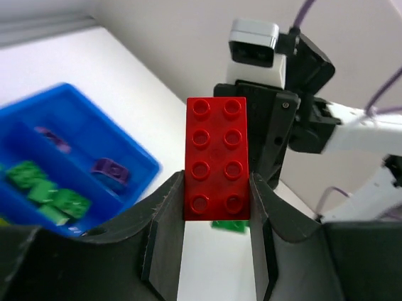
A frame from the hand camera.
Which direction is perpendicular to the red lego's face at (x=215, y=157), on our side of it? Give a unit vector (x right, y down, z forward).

x=-0.08, y=-0.21, z=-0.97

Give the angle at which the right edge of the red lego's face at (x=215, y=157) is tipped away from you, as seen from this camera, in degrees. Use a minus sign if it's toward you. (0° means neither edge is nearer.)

-2

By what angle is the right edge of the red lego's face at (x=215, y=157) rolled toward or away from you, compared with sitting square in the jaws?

1° away

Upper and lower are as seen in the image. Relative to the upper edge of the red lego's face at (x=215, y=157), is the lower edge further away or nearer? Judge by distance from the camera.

nearer

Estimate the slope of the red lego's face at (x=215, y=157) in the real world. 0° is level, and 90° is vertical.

54°

